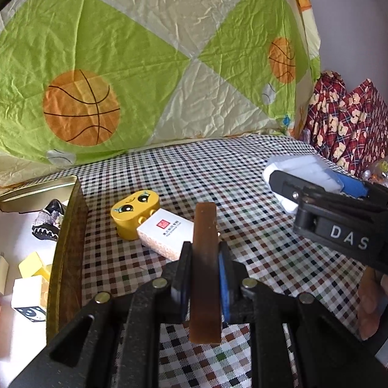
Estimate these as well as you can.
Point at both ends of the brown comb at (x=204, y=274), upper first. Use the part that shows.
(x=204, y=202) and (x=205, y=344)
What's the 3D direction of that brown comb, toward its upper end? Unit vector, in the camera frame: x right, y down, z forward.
[0.03, -0.67, 0.75]
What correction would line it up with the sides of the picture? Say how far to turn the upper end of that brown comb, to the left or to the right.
Turn it 1 degree to the right.
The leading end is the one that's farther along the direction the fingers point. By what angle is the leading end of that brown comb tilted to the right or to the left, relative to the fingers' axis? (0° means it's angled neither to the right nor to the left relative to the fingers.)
0 degrees.
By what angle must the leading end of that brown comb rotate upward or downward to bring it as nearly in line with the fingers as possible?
Turn it 28 degrees downward.
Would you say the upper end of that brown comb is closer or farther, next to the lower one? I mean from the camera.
Farther.
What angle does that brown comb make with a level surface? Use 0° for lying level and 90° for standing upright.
7 degrees.
